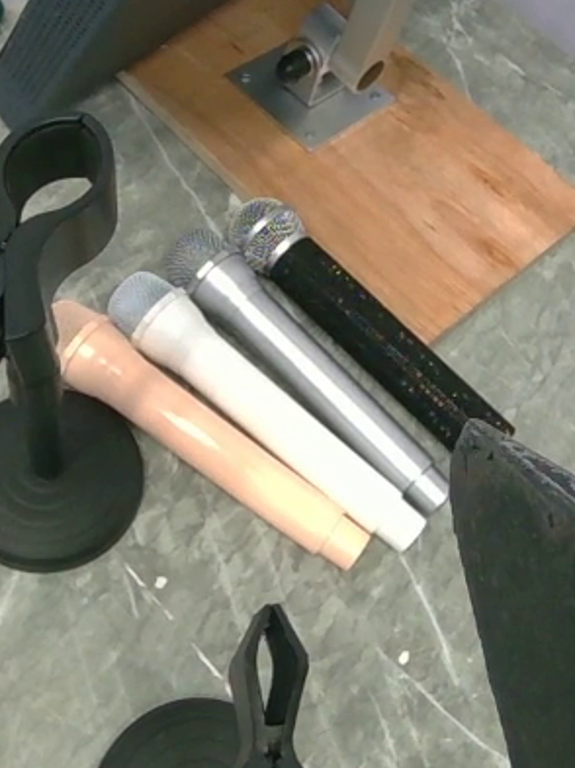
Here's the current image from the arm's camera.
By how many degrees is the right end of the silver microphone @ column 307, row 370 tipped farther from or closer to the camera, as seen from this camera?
closer by 9 degrees
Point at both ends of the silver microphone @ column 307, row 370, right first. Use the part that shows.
column 444, row 501 and column 175, row 244
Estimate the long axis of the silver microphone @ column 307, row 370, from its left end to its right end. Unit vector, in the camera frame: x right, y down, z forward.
[0.71, 0.69, -0.15]
